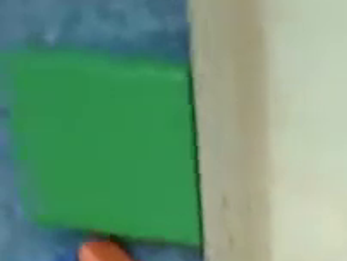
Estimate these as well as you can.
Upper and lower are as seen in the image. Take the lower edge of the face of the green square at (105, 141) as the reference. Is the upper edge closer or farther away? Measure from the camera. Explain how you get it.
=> Normal (right, down, forward): (-0.48, 0.28, -0.83)
Result: closer
